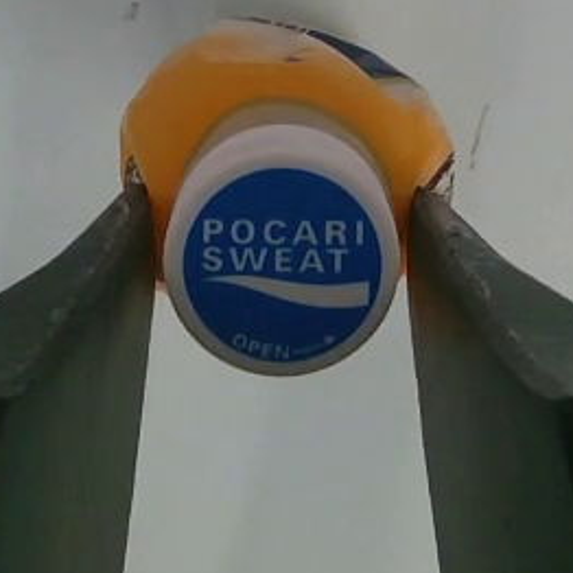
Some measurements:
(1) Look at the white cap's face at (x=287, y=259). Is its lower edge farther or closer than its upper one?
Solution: farther
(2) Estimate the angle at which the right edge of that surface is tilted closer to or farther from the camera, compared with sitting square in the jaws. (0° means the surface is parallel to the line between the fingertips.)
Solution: 0°
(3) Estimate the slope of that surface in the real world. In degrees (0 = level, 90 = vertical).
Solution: 7°
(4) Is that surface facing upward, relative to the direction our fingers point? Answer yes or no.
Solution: yes
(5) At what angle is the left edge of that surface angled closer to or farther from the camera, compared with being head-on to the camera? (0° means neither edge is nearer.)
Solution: 0°
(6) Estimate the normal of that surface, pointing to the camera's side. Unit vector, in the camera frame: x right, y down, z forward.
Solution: [-0.01, 0.40, -0.92]
